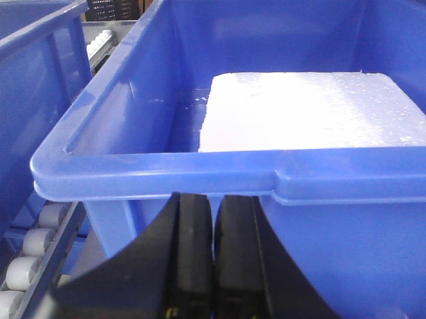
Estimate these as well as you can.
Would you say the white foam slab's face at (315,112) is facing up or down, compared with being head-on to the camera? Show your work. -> Normal (right, down, forward): [-0.01, -0.82, -0.58]
Result: Up
